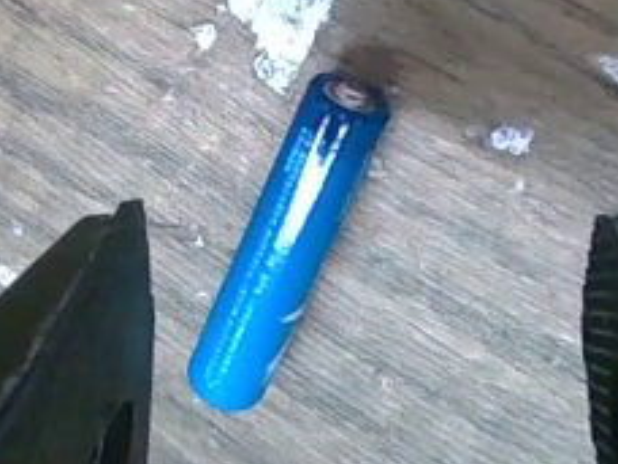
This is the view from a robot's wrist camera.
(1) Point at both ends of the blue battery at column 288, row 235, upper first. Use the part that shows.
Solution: column 356, row 79 and column 214, row 406
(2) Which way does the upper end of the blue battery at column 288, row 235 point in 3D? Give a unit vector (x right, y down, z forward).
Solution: x=0.35, y=-0.78, z=-0.52
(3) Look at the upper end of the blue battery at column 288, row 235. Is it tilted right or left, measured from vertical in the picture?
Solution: right
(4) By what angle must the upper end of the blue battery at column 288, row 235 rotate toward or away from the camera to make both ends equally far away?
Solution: turn it 33° away from the camera
